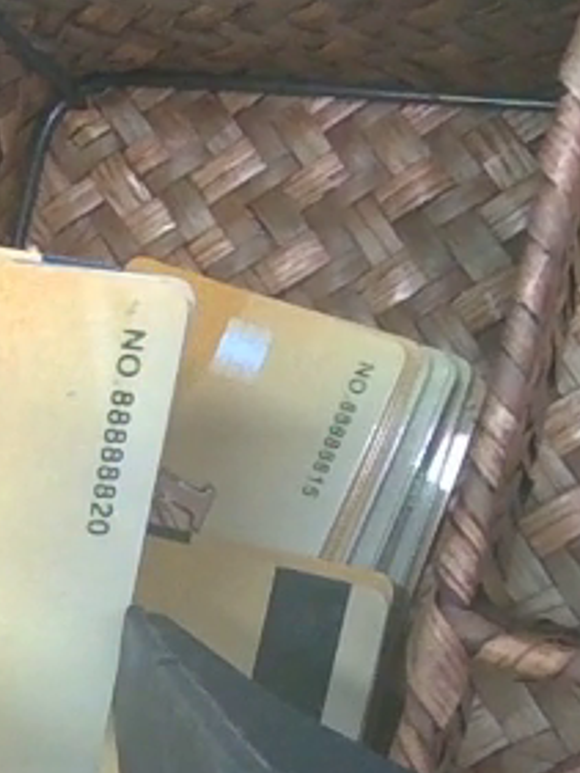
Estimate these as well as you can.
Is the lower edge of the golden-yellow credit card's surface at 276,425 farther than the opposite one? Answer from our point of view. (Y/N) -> N
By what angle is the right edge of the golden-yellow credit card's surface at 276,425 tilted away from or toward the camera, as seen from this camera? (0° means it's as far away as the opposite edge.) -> Toward by 12 deg.
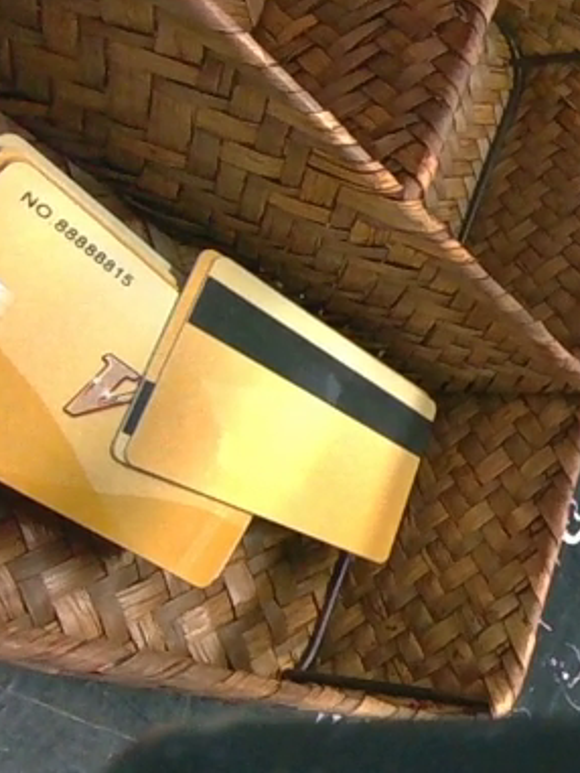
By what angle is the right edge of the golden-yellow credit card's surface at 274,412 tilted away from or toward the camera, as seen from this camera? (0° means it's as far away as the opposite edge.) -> Away by 41 deg.
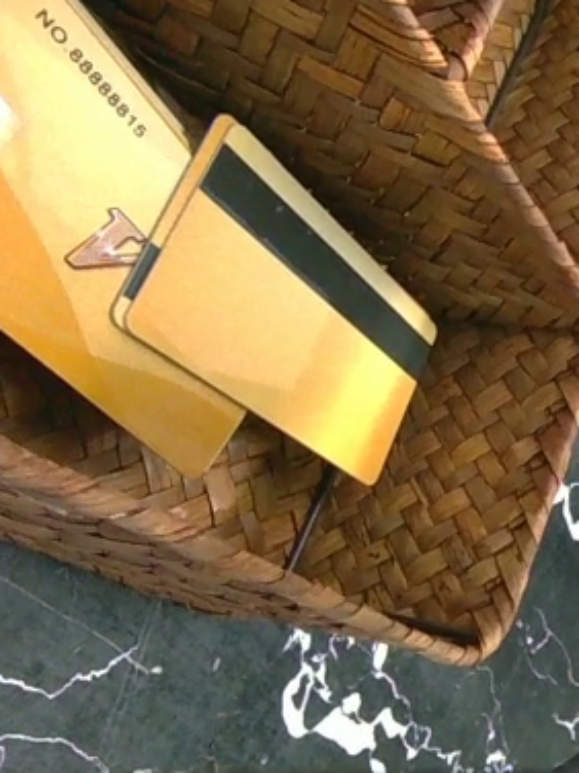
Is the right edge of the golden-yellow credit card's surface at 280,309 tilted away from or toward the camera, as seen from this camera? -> Away.
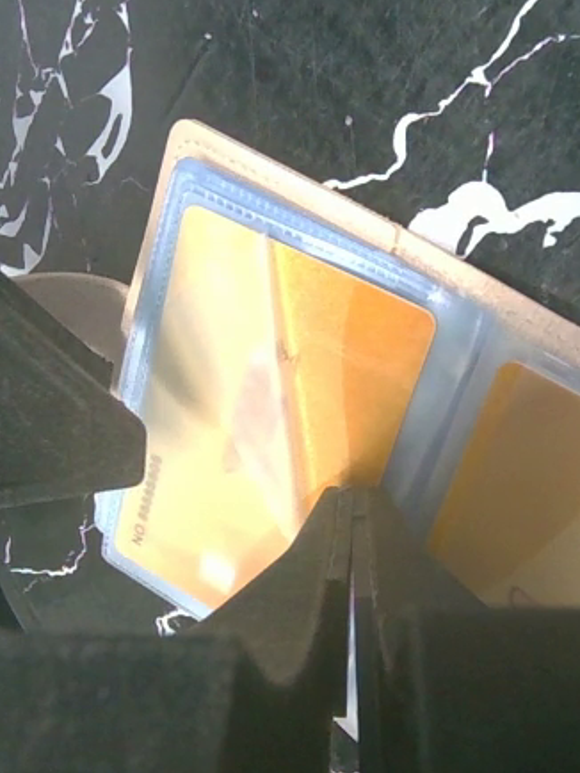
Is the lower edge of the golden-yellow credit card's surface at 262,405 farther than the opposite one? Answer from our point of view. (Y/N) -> Y
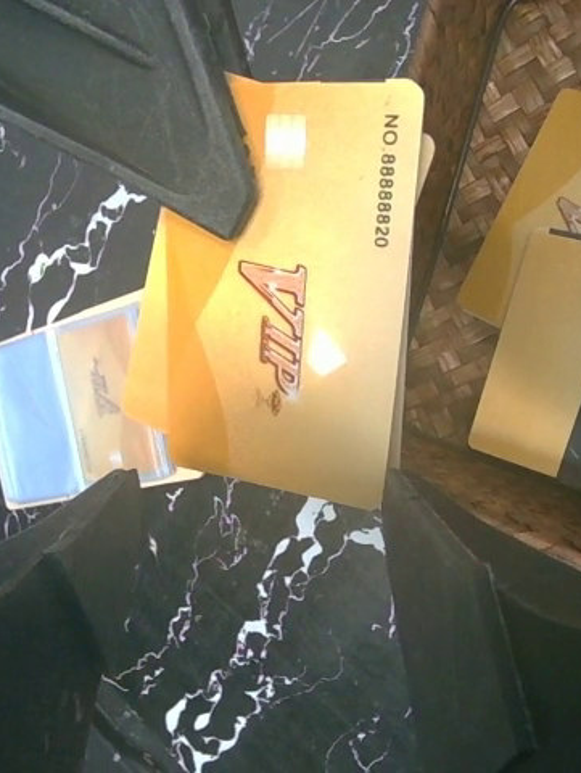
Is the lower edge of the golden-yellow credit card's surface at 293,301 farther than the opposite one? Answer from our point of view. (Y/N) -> Y
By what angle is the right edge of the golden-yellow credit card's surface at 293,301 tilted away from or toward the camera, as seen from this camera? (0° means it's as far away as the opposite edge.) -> Toward by 20 deg.
